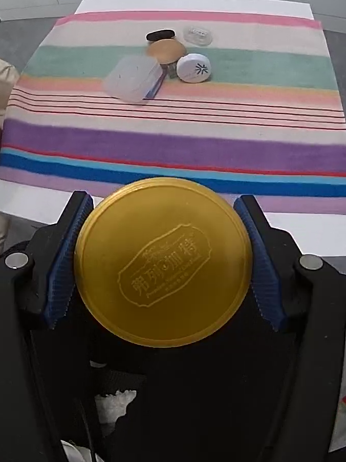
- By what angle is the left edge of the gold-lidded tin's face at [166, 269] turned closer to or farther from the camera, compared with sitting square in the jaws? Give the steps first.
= Normal (right, down, forward): (0.07, 0.07, -1.00)
Line between the fingertips: (1.00, -0.01, 0.04)
Result: closer by 1°
